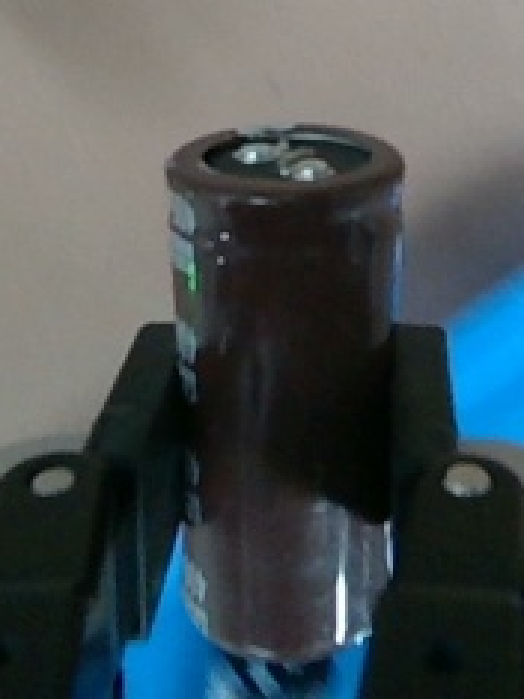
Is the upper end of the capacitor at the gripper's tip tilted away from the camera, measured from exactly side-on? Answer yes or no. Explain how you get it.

Ends: upper <287, 125>; lower <277, 661>
Axis, lower to upper (right, down, forward): [0.00, -0.89, -0.45]
Result: No.

